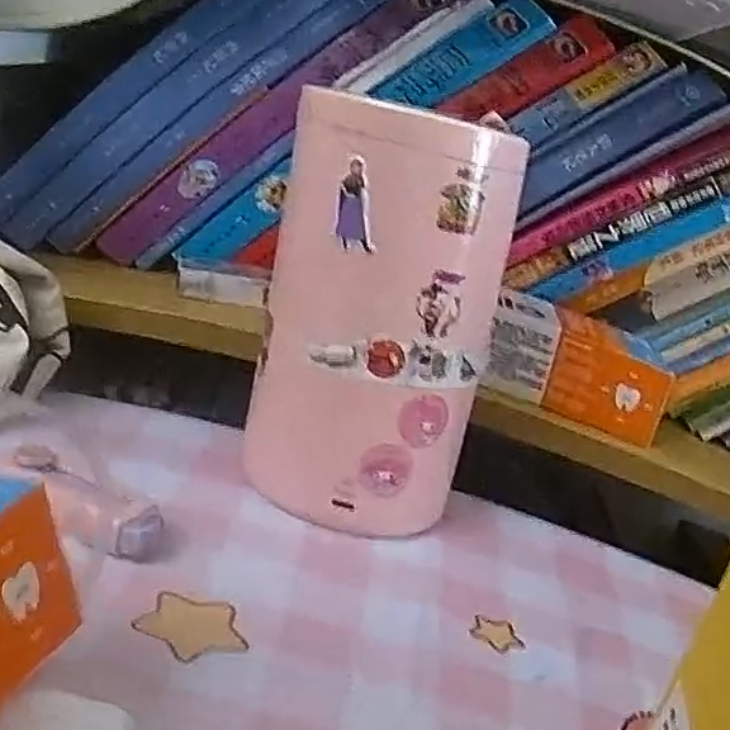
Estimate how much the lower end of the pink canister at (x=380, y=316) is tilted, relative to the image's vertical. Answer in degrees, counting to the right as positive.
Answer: -10
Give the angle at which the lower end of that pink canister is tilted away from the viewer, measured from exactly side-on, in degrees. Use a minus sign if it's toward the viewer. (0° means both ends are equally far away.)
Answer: 15
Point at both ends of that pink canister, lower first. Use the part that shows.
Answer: (x=338, y=529) and (x=412, y=106)
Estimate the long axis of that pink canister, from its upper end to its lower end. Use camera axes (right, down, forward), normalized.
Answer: [-0.20, 0.94, 0.29]
